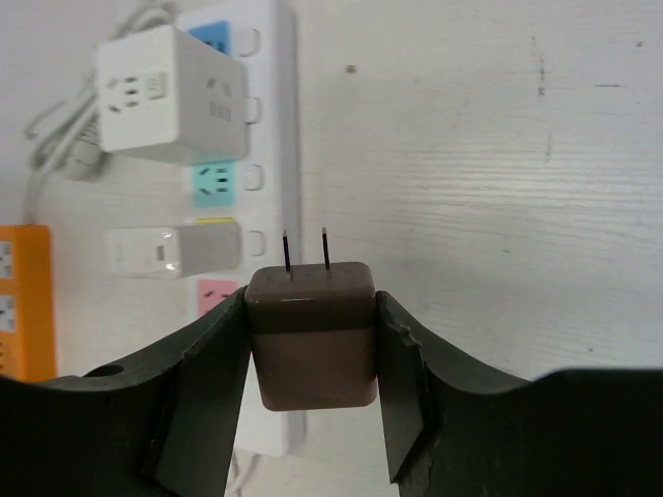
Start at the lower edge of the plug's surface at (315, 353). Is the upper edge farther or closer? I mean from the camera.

Closer

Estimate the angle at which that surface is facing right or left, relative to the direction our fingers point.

1 degree left

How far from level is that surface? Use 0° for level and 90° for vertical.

27 degrees

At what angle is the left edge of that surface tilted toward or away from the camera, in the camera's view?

3 degrees away from the camera

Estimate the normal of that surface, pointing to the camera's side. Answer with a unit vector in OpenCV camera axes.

(-0.01, 0.37, -0.93)

